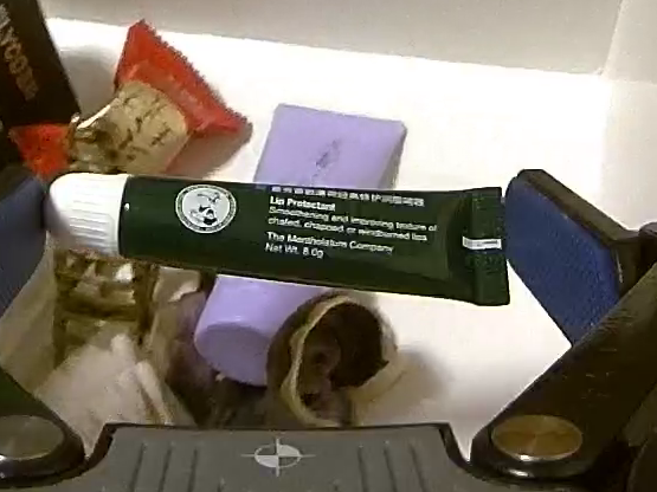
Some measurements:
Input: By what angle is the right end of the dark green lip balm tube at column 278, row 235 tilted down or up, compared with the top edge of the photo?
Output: 6° down
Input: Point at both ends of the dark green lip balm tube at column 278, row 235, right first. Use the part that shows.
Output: column 513, row 253 and column 43, row 203
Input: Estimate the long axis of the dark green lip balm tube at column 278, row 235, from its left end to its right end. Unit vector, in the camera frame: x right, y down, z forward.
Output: x=0.99, y=0.10, z=0.03
